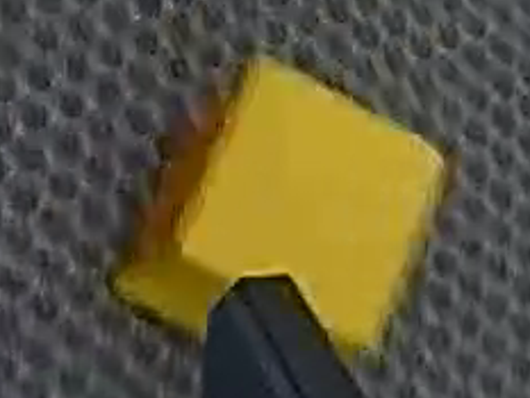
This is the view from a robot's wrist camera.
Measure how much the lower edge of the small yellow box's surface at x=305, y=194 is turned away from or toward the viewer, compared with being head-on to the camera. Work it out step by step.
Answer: Normal (right, down, forward): x=0.17, y=-0.19, z=-0.97
Result: 11° toward
